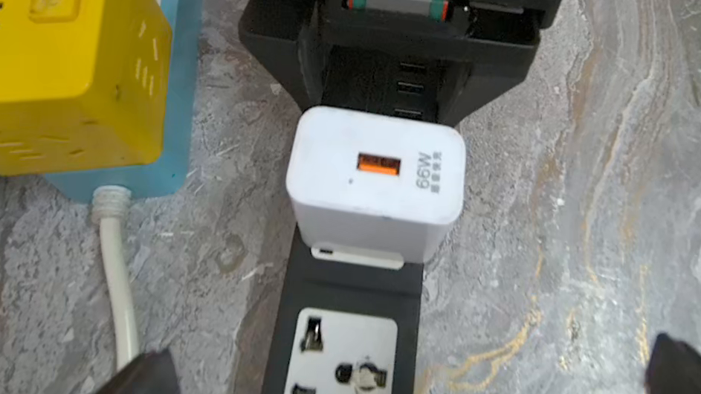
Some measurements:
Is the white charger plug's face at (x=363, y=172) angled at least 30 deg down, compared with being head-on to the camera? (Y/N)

N

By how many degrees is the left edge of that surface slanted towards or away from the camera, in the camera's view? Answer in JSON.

{"direction": "away", "degrees": 1}

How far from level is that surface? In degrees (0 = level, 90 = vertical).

6 deg

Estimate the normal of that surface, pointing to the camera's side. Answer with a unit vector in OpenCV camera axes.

x=-0.03, y=-0.20, z=-0.98

